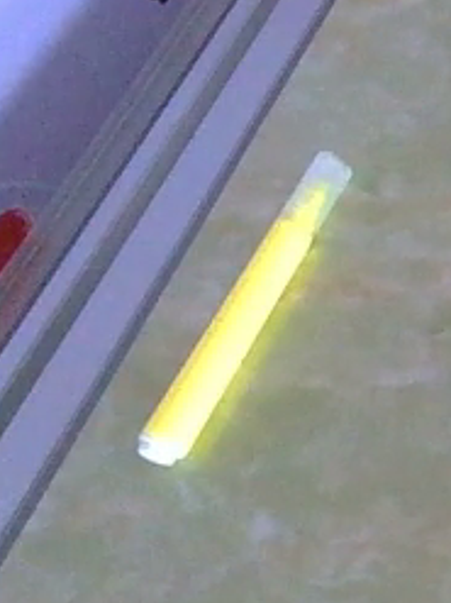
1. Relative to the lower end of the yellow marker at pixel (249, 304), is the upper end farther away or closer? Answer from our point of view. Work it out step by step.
Ends: upper (339, 159); lower (152, 461)
Axis, lower to upper (right, down, forward): x=0.47, y=-0.82, z=0.33
Result: farther away
